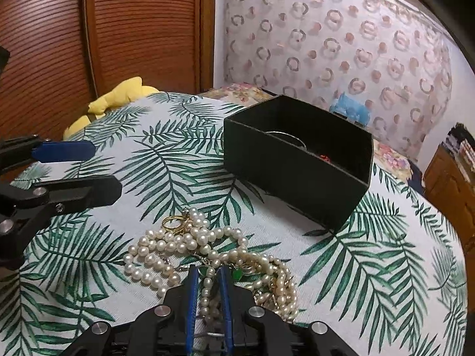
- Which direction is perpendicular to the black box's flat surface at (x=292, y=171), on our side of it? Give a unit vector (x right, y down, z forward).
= (-0.57, 0.51, -0.65)
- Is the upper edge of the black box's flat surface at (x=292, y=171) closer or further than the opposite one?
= Closer.
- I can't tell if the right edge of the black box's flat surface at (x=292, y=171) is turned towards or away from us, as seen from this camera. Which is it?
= Towards us.
